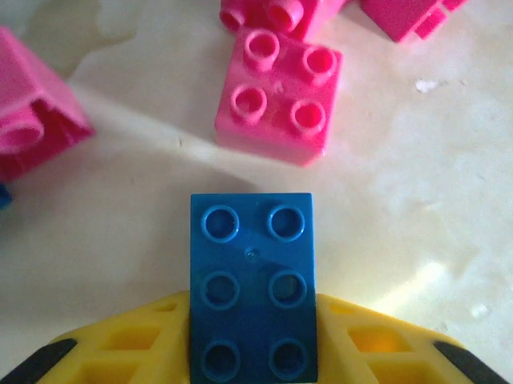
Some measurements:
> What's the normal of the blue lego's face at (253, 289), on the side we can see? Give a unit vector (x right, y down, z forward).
x=0.04, y=-0.12, z=-0.99
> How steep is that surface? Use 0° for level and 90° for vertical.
3 degrees
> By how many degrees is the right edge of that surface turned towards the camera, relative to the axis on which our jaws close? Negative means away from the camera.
-2
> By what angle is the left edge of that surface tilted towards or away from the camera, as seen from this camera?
towards the camera by 2 degrees
